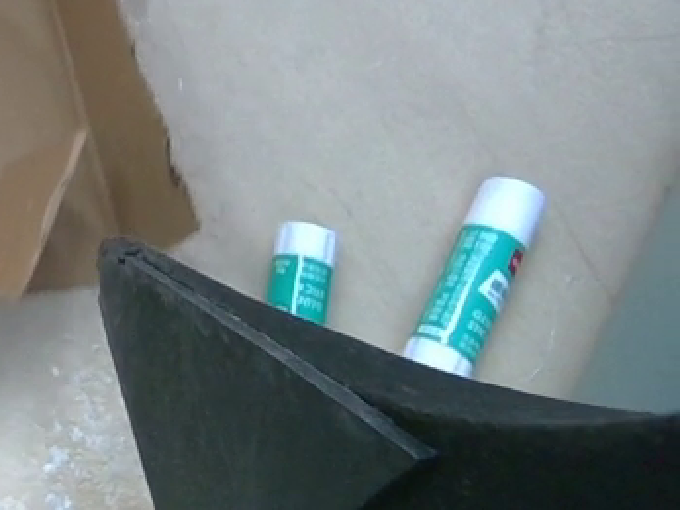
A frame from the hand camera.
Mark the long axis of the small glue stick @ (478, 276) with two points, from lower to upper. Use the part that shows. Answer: (438, 371) and (518, 180)
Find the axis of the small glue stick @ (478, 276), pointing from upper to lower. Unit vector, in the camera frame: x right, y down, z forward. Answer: x=-0.39, y=0.82, z=-0.42
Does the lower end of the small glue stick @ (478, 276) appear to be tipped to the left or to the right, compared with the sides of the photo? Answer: Left.
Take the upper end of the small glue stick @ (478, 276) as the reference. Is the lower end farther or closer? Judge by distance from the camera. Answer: Closer.
